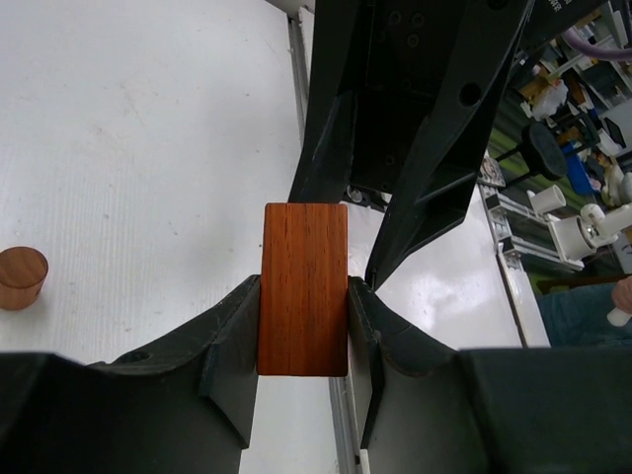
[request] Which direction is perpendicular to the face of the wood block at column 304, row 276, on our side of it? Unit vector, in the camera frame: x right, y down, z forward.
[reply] [-0.04, -0.32, -0.95]
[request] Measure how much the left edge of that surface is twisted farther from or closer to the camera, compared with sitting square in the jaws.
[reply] 1 degree farther from the camera.
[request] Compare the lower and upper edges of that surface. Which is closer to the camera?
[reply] The lower edge.
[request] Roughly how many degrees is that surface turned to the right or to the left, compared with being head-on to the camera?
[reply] 4 degrees to the left.
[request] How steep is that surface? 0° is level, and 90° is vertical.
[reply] 42 degrees.
